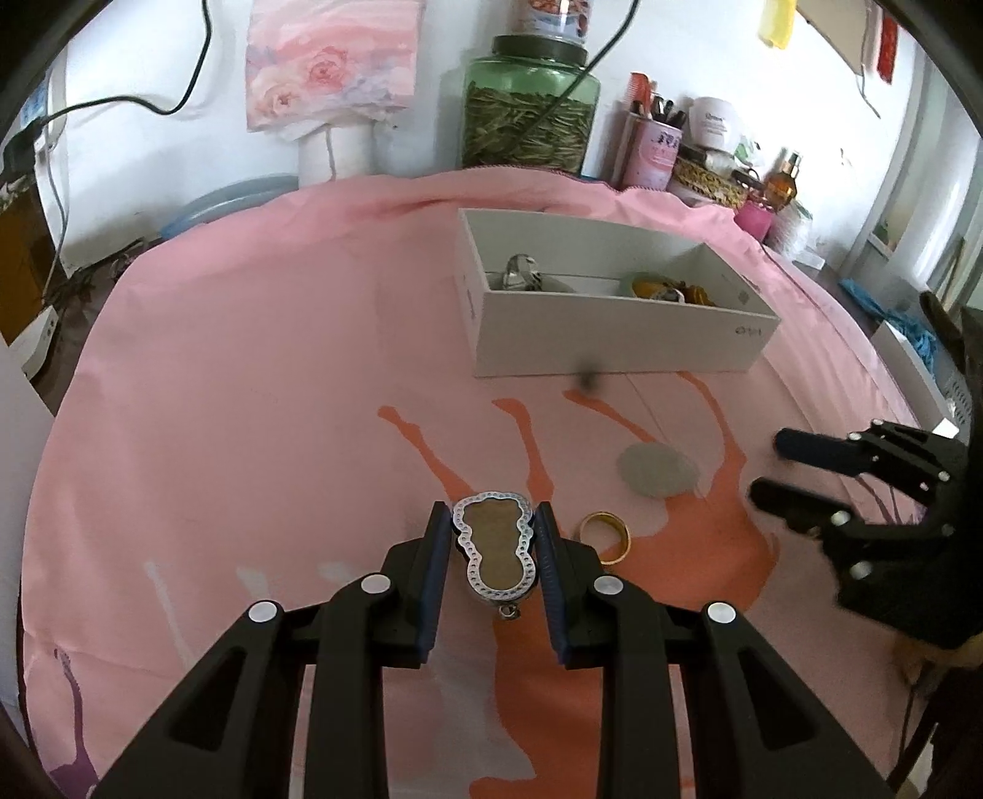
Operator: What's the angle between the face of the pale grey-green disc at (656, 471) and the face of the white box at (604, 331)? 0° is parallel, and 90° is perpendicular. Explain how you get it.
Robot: Normal (right, down, forward): (0.11, -0.65, -0.75)
Other normal: (0.18, 0.74, -0.64)
Result: 89°
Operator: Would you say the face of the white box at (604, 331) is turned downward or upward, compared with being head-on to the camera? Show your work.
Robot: Normal (right, down, forward): (0.18, 0.74, -0.64)
Result: Downward
